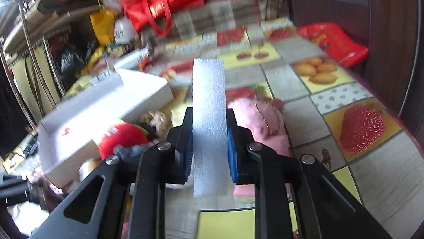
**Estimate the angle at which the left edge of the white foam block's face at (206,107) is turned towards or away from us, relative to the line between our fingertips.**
2° away

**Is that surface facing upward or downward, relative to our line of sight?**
up

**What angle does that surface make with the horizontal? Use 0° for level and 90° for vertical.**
41°

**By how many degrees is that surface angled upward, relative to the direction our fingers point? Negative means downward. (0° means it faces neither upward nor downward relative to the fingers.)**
41

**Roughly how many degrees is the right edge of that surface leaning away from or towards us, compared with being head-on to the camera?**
3° towards

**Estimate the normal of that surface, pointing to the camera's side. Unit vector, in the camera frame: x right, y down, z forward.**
[-0.02, -0.16, -0.99]

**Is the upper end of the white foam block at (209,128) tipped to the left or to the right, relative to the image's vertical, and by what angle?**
2° left

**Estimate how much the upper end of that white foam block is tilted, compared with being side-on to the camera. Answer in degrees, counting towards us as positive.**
-6

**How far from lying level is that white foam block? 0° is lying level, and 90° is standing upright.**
40°

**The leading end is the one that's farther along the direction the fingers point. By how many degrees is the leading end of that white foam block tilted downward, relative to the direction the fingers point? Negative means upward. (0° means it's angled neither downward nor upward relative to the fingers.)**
-51

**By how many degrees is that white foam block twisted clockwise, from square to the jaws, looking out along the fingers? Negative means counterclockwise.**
-2

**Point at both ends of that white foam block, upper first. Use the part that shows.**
(207,58) and (211,196)

